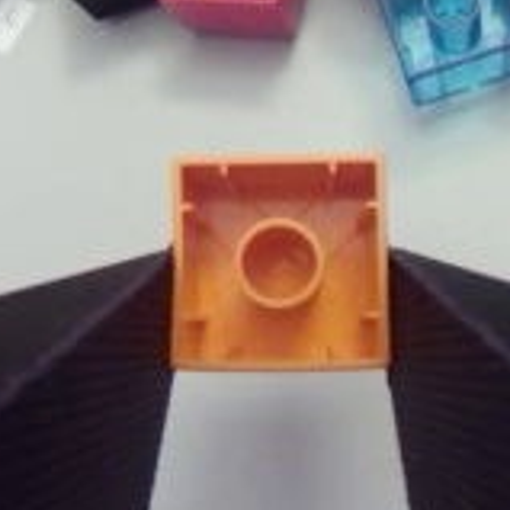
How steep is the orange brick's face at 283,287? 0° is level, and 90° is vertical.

14 degrees

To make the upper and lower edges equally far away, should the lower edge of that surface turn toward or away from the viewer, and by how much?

turn it away from the viewer by 2 degrees

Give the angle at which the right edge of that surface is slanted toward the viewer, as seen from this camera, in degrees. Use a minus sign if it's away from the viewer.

1

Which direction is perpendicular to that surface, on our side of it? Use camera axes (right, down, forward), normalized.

x=-0.05, y=-0.09, z=-0.99

